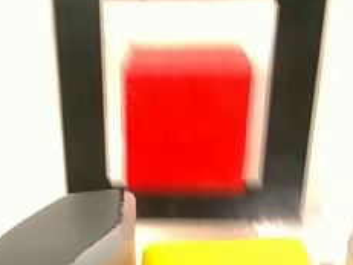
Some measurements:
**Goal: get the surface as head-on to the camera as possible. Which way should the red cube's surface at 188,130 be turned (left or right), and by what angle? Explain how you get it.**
Normal (right, down, forward): x=-0.02, y=0.30, z=-0.95
Result: 0°.

